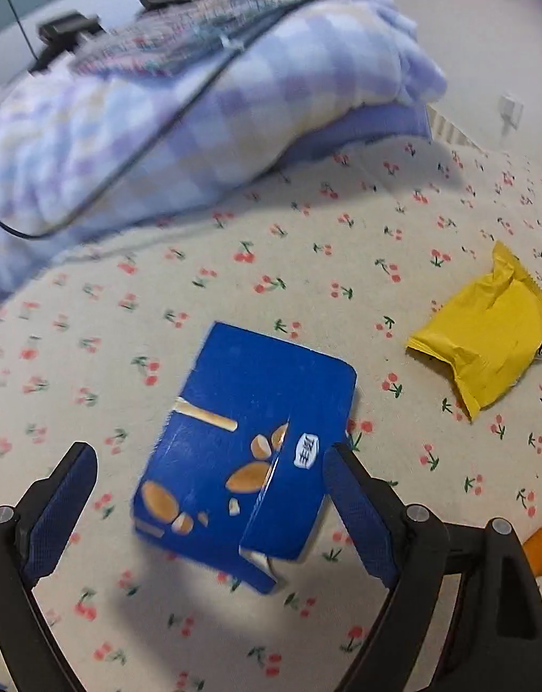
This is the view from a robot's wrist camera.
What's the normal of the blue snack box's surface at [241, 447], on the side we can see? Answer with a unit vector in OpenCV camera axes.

(0.07, -0.43, -0.90)

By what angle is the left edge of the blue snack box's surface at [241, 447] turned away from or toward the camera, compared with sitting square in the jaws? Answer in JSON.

{"direction": "away", "degrees": 6}

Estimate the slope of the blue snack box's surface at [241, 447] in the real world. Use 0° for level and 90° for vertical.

6 degrees.

